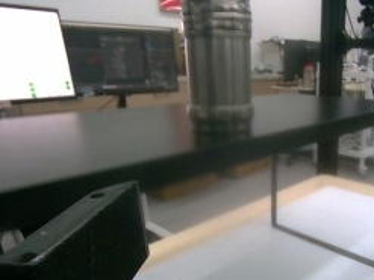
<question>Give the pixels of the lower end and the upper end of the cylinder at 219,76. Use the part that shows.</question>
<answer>224,144 and 214,0</answer>
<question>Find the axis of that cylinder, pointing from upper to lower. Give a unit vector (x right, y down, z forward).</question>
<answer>[0.09, 0.98, 0.18]</answer>
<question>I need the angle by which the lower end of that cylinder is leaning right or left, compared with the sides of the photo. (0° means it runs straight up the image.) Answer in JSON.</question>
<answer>{"direction": "right", "degrees": 4}</answer>
